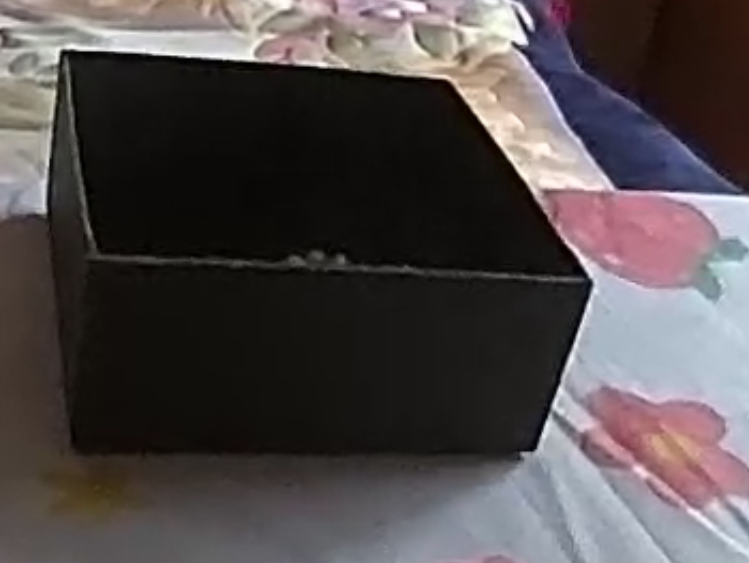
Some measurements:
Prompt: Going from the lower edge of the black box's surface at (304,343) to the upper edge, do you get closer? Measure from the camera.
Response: Yes

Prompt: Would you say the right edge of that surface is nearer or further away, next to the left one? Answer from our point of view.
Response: Further away

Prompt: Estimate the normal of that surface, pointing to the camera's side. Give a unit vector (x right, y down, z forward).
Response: x=0.25, y=0.54, z=-0.81

